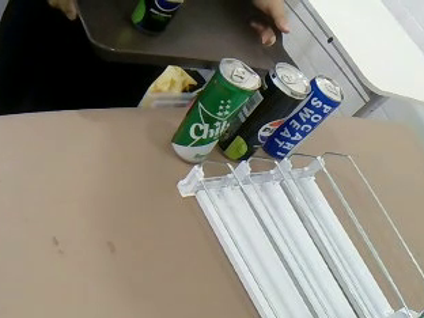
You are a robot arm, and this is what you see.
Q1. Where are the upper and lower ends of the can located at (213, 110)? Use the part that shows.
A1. (246, 65) and (181, 158)

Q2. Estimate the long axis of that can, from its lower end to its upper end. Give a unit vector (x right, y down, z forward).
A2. x=0.45, y=-0.64, z=-0.62

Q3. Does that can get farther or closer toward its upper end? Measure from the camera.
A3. closer

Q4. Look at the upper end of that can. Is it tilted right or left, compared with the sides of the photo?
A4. right

